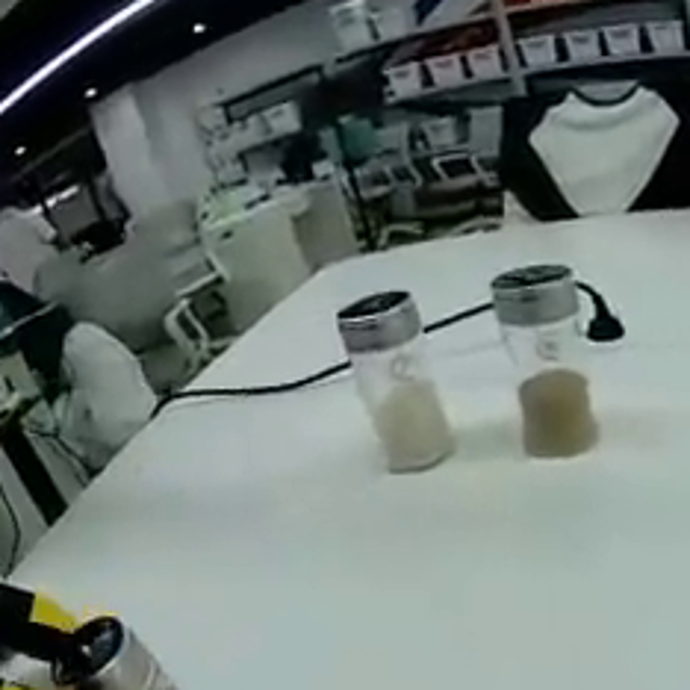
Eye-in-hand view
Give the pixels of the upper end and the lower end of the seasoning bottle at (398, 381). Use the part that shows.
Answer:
(373, 294) and (423, 469)
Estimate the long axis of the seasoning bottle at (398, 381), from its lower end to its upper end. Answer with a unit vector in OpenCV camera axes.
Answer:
(-0.29, -0.92, -0.28)
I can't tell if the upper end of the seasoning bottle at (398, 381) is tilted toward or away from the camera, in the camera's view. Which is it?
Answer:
toward
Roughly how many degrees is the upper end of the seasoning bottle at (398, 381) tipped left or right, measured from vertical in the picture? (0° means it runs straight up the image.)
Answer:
16 deg left
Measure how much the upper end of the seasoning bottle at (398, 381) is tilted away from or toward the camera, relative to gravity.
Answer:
1 deg away
